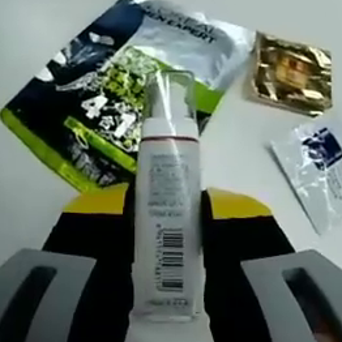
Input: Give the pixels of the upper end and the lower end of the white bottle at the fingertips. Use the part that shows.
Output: 171,70 and 164,321
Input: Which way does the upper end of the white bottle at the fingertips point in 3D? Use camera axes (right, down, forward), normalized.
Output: x=0.02, y=-0.94, z=0.34
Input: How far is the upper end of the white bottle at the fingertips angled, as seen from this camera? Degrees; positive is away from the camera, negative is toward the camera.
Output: 18
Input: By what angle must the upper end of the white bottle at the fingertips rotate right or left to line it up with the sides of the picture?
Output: turn it left by 2 degrees
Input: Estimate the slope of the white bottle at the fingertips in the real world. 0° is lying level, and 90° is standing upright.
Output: 1 degree
